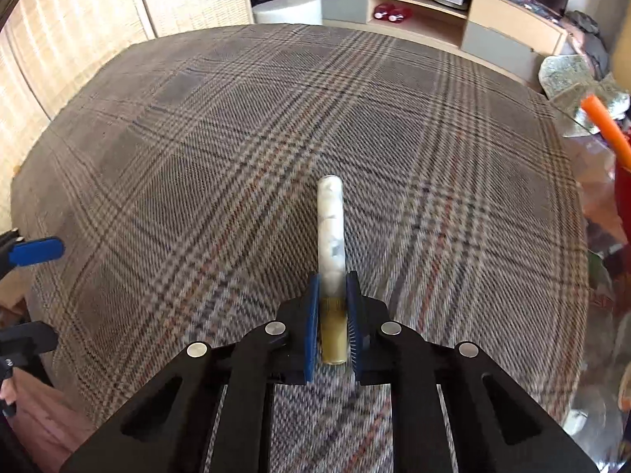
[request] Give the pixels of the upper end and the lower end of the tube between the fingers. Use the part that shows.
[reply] [328, 175] and [335, 365]
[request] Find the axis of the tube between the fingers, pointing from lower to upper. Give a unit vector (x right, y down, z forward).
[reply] [-0.01, -0.93, 0.37]
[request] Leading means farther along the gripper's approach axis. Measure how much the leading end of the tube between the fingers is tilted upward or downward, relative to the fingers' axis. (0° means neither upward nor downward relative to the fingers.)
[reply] 50° upward
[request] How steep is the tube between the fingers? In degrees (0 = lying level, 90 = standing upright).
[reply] 3°
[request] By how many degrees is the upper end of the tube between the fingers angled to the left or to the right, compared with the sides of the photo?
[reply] 2° to the left
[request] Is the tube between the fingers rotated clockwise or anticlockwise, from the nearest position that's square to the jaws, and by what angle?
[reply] 2° anticlockwise
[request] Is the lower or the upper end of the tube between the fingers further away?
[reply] The upper end
